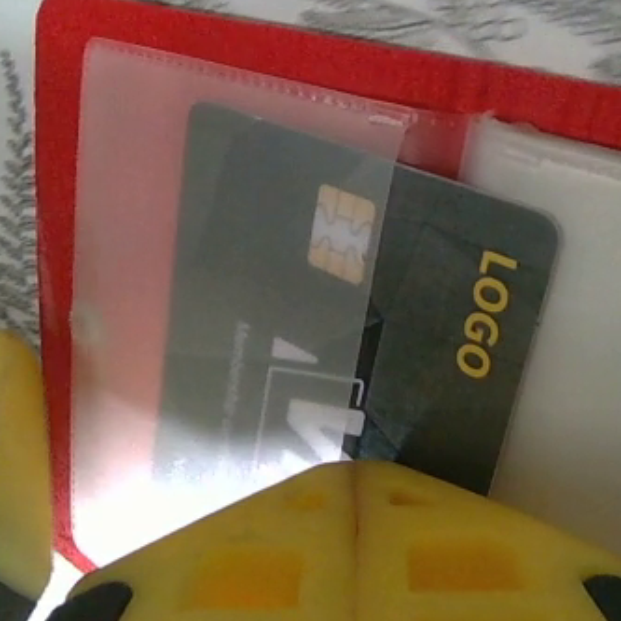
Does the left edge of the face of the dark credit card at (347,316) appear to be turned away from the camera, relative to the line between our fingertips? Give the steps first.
Normal (right, down, forward): (-0.55, 0.28, -0.78)
Line between the fingertips: (1.00, -0.01, -0.05)
Result: yep
